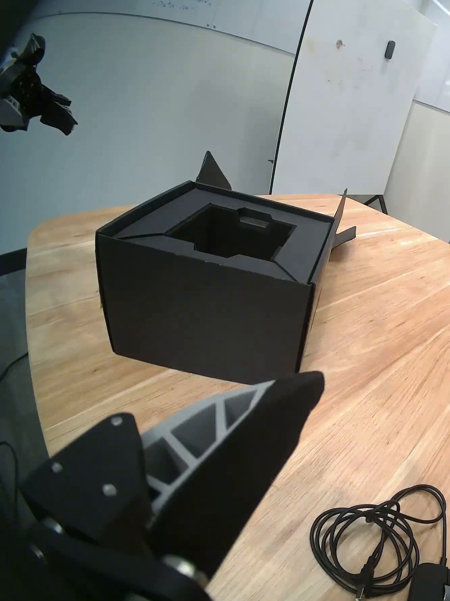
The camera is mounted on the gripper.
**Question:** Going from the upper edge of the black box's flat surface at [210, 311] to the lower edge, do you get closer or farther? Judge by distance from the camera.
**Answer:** farther

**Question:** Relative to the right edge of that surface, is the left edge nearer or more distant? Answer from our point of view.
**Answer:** more distant

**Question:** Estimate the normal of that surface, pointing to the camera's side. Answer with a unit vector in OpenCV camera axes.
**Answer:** x=-0.34, y=0.53, z=-0.77

